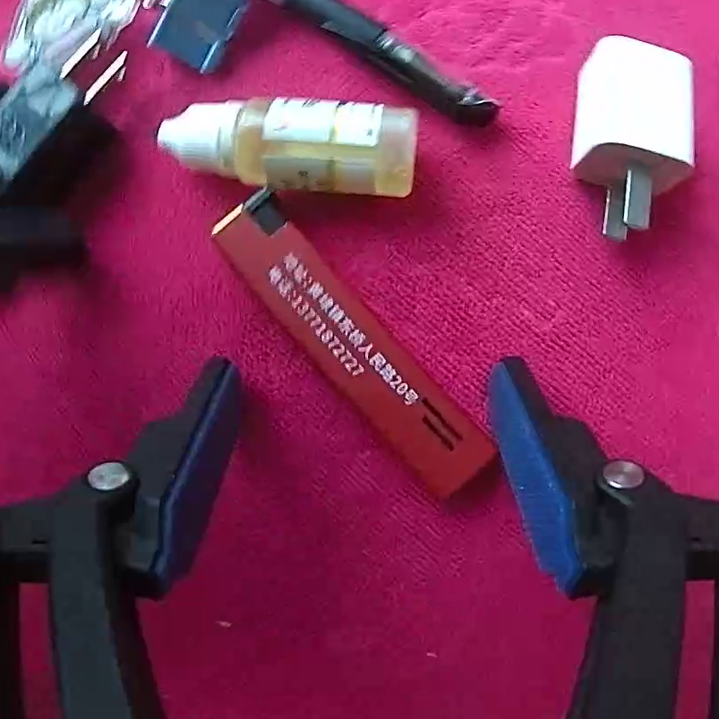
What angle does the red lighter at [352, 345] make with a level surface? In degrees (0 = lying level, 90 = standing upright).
4 deg
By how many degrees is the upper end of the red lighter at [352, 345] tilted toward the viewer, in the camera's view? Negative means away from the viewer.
2
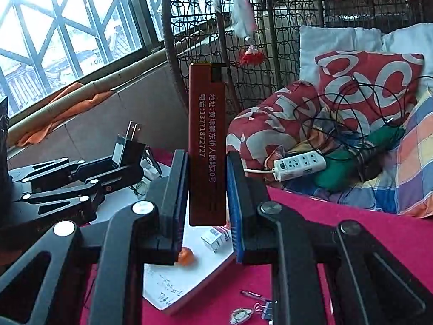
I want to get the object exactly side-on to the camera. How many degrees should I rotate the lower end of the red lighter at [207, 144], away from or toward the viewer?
turn it toward the viewer by 5 deg
